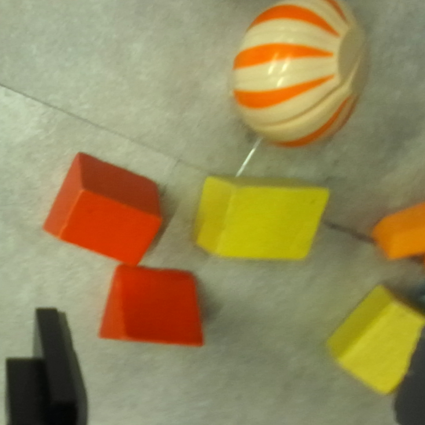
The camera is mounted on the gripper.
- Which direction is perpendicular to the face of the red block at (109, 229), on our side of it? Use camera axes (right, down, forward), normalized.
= (0.33, 0.36, -0.87)
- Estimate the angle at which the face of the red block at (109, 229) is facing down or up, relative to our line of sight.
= 23° down
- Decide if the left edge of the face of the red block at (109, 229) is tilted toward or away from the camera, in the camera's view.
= toward the camera
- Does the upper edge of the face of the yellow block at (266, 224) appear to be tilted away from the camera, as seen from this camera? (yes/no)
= no
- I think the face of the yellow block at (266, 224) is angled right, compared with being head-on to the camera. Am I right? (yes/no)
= yes
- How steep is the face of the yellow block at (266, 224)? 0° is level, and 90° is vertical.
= 1°
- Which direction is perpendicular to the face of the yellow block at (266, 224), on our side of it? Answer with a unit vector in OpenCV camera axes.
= (0.31, 0.36, -0.88)
